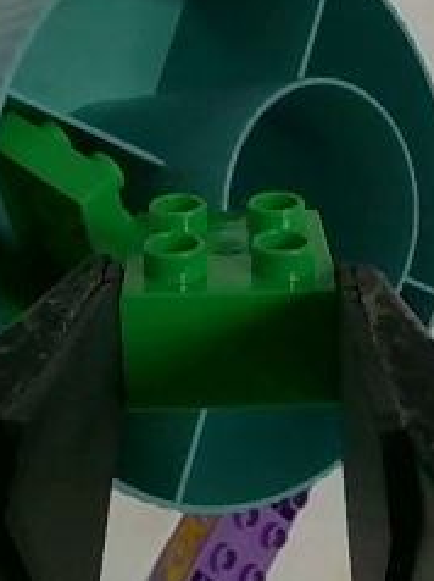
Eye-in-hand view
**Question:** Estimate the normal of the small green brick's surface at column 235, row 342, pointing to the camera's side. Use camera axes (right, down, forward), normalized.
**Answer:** (0.04, 0.36, -0.93)

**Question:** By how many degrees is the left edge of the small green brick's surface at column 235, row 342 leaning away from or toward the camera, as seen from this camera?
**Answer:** toward the camera by 4°

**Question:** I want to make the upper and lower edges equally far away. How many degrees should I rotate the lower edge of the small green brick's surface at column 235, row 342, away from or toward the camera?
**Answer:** turn it toward the camera by 24°

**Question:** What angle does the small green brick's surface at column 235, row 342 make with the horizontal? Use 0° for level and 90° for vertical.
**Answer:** 37°

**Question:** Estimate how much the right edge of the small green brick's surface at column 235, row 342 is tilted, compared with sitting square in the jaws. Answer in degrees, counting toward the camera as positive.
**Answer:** -6

